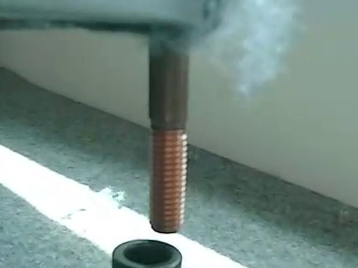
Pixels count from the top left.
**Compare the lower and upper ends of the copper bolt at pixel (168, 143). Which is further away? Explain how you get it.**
Ends: upper (169, 48); lower (168, 232)
Axis, lower to upper (right, down, forward): [0.01, -0.98, -0.17]
Result: lower

